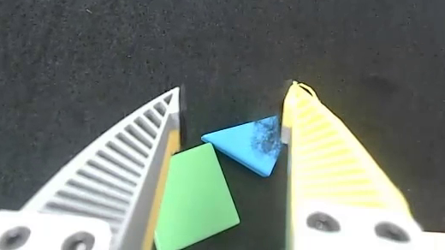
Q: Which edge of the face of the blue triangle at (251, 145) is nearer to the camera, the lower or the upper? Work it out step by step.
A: Normal (right, down, forward): (0.20, -0.21, -0.96)
Result: lower
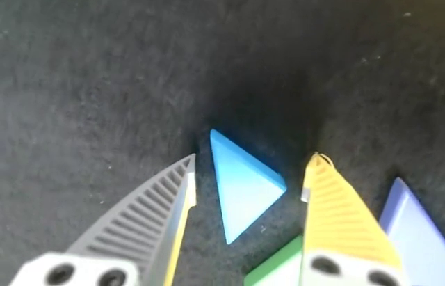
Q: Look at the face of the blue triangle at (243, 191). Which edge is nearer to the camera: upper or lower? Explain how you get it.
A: Normal (right, down, forward): (-0.01, 0.47, -0.88)
Result: upper
